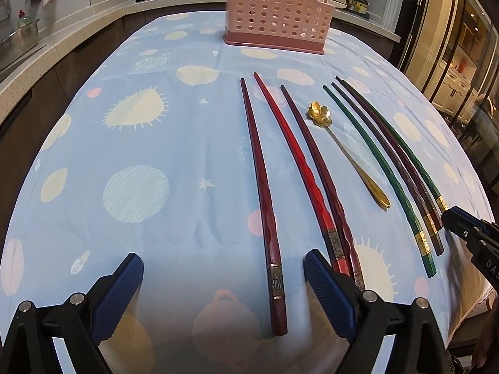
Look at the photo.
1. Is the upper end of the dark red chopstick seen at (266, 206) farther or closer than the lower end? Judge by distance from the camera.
farther
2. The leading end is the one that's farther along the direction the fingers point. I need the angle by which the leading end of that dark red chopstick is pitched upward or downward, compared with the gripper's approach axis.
43° upward
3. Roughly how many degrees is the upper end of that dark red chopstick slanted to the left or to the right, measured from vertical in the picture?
8° to the left
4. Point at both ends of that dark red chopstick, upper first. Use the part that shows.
(241, 77) and (280, 335)
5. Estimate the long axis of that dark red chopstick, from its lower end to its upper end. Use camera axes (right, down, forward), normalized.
x=-0.10, y=-0.83, z=0.54
